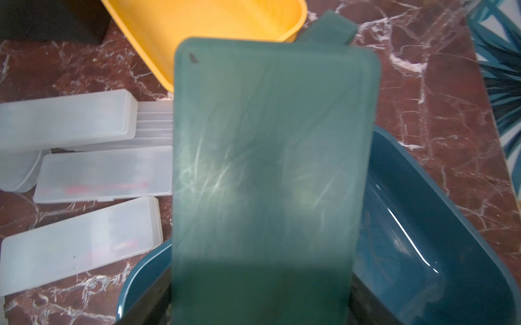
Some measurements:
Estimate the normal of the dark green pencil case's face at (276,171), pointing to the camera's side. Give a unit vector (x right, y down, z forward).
[0.00, 0.12, -0.99]
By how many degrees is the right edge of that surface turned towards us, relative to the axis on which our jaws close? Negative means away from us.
1
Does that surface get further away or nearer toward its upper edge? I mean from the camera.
Nearer
